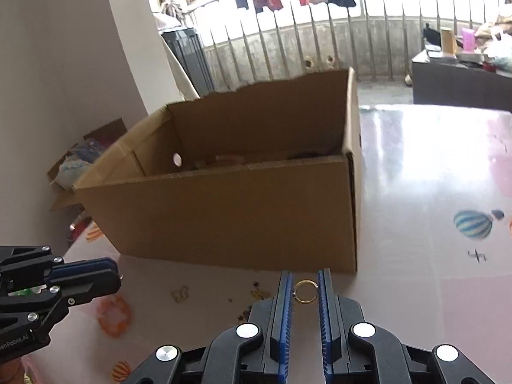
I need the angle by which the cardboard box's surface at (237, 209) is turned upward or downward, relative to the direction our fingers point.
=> 32° down
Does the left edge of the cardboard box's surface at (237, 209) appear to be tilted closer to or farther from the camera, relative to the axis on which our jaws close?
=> farther
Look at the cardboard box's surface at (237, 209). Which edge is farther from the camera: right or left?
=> left
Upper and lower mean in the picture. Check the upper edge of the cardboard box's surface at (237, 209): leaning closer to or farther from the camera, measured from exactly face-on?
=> closer
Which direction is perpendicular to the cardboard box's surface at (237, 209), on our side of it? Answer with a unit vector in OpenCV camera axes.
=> [-0.28, 0.66, -0.69]
